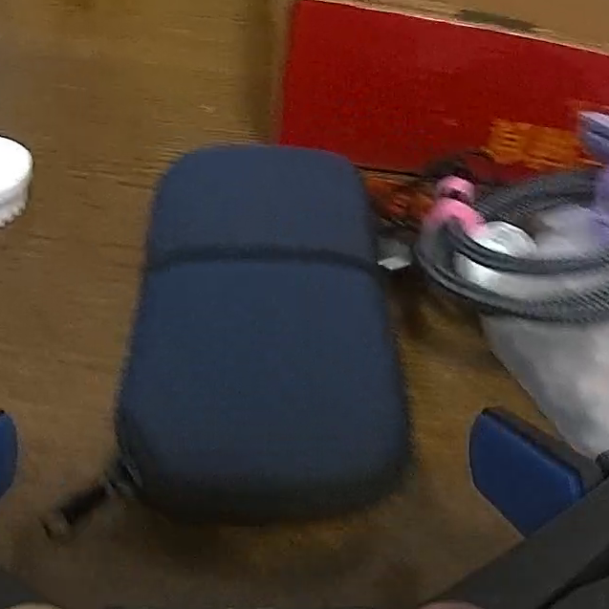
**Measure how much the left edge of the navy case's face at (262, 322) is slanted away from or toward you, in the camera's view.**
6 deg toward me

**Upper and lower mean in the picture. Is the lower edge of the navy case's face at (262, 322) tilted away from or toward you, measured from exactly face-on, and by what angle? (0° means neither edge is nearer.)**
42 deg toward me

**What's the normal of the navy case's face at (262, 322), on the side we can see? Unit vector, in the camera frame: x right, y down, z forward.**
(0.11, -0.69, -0.72)

